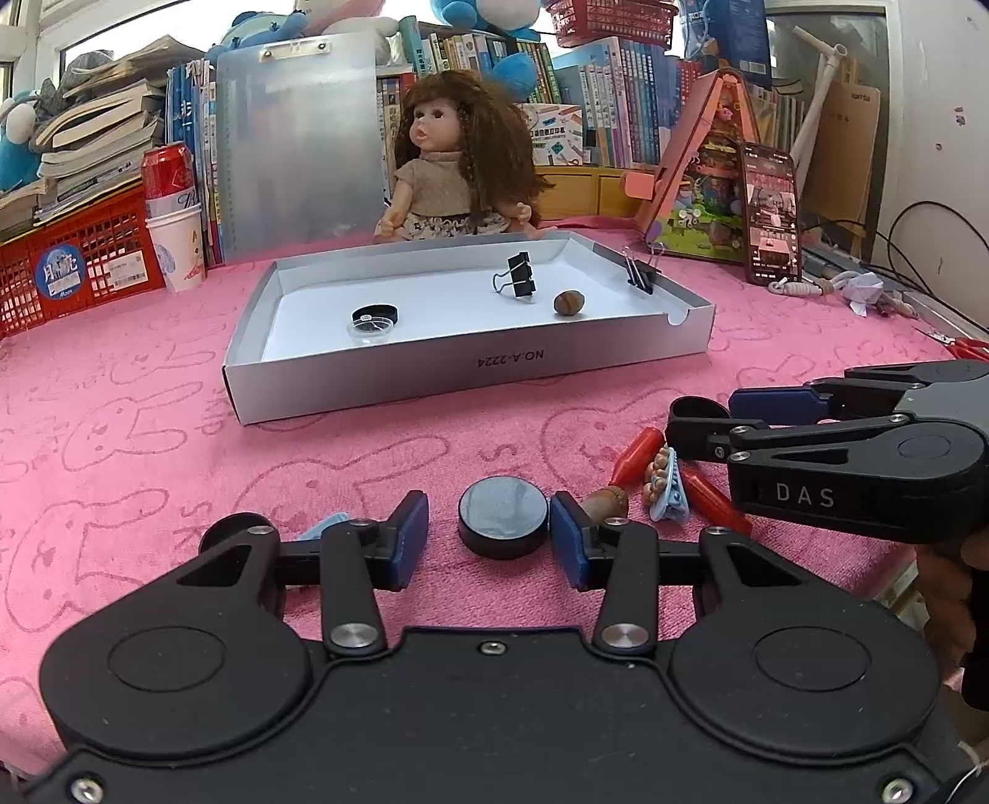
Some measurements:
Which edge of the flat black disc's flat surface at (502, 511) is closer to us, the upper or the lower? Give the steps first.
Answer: Normal (right, down, forward): (-0.05, -0.74, -0.67)
Result: Lower
